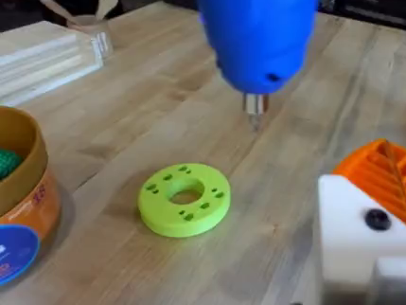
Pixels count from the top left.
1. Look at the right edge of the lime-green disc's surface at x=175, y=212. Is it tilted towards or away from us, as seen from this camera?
Towards us
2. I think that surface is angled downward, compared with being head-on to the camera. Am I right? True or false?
False
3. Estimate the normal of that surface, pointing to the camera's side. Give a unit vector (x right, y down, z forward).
(-0.08, -0.77, -0.63)
